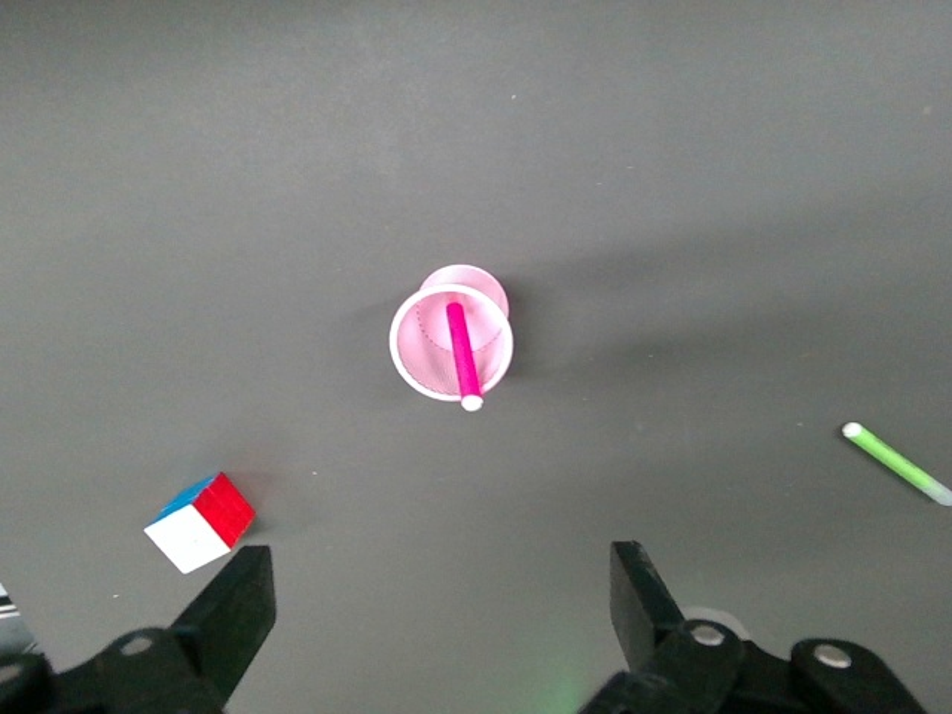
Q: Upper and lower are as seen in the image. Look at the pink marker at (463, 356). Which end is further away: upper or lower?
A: upper
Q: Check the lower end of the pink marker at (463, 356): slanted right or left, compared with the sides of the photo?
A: right
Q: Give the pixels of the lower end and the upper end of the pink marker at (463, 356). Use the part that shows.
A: (474, 411) and (452, 302)
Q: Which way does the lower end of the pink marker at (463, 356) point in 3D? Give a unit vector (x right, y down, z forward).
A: x=0.17, y=0.80, z=-0.58
